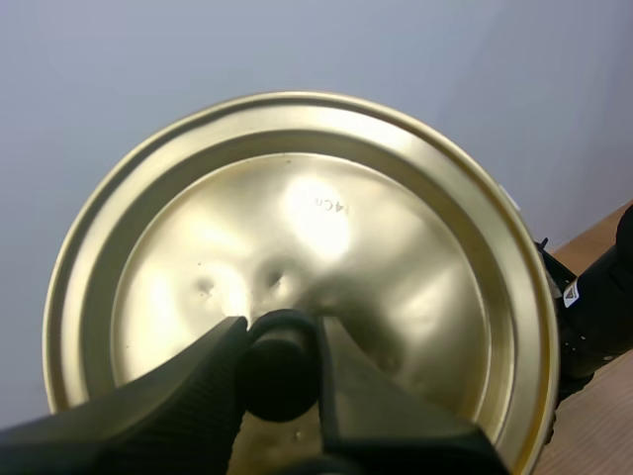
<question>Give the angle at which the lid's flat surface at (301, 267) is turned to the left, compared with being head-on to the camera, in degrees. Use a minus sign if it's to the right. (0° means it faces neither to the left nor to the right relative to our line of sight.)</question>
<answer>7</answer>
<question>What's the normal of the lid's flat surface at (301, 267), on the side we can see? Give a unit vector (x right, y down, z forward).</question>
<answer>x=-0.09, y=-0.03, z=-1.00</answer>
